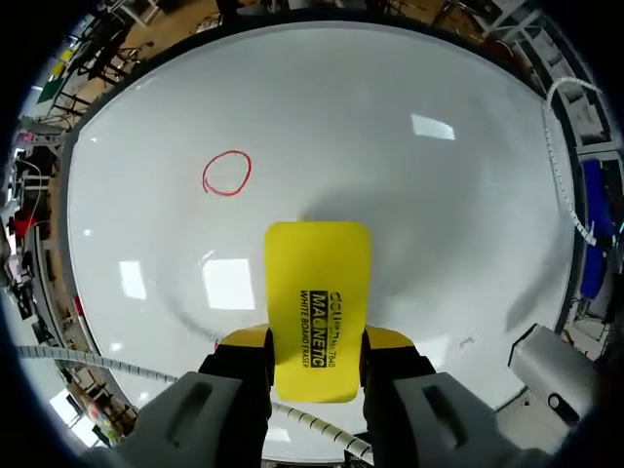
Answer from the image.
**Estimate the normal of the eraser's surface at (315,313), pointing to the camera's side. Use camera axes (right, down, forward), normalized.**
x=-0.04, y=0.02, z=-1.00

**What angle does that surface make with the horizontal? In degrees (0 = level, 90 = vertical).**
5°

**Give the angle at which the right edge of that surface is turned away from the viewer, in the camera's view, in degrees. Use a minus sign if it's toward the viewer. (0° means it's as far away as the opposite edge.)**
-1

